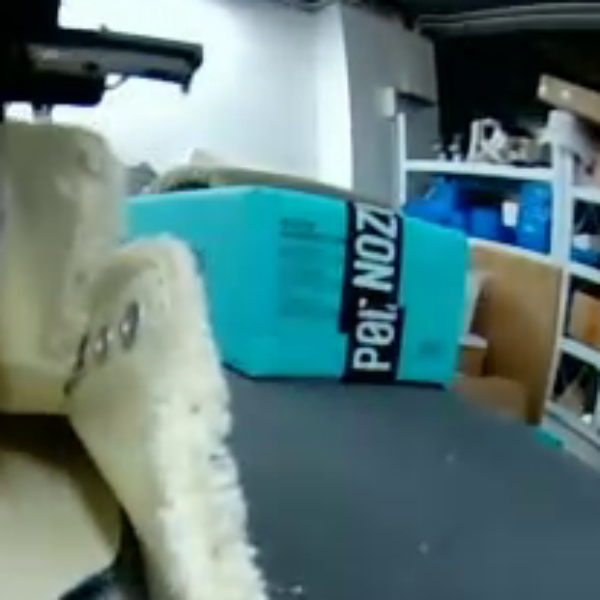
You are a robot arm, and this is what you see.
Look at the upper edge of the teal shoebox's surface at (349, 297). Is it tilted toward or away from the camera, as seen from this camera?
toward the camera

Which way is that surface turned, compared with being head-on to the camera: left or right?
right

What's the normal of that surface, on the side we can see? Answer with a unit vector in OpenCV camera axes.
[0.53, 0.15, -0.84]

